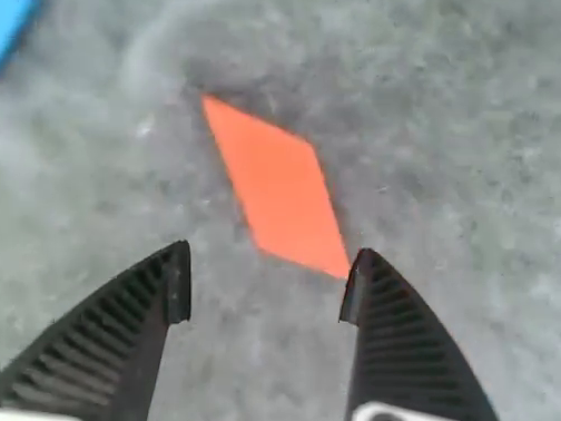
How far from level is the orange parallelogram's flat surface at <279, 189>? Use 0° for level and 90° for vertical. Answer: 0 degrees
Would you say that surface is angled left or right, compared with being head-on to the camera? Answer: right
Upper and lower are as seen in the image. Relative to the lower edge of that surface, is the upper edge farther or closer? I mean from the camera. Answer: closer
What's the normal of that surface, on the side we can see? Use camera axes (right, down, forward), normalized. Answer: [0.21, 0.38, -0.90]
